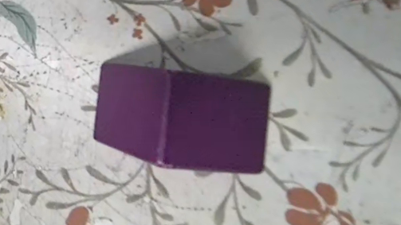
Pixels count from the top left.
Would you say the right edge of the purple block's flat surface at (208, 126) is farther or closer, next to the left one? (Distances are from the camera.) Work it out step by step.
Normal (right, down, forward): [0.64, 0.18, -0.74]
Result: Farther
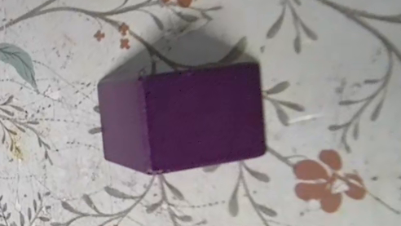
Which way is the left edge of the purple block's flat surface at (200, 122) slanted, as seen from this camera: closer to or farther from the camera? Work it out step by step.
Normal (right, down, forward): [0.50, 0.10, -0.86]
Result: Closer to the camera
